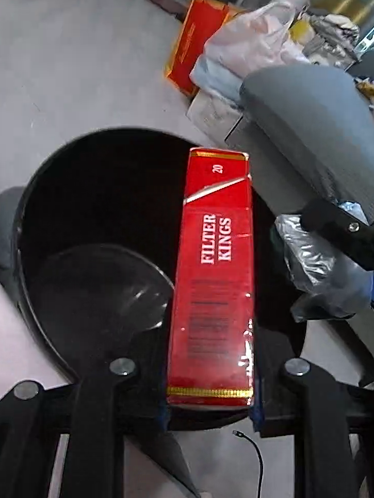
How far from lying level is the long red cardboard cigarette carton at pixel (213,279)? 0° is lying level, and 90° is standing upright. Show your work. Ends: lower (209,410); upper (216,148)
Axis, upper to lower (right, down, forward): (-0.07, 0.89, -0.45)
Up: (0.44, -0.45, -0.78)
Result: 5 degrees.
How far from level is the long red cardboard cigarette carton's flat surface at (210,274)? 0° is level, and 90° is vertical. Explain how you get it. Normal (right, down, forward): (-0.04, -0.45, -0.89)
Up: (0.44, -0.45, -0.78)
Result: 29 degrees.
